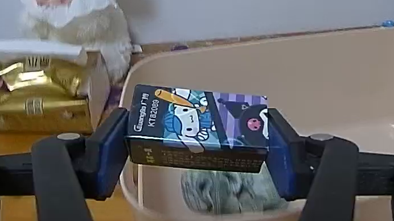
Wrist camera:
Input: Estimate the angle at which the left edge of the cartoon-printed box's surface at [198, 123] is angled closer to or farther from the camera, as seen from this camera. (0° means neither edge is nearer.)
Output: 3 degrees closer
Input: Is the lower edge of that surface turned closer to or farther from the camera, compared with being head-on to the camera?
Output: closer
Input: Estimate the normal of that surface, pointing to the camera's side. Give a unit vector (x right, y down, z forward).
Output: [0.04, -0.59, -0.81]
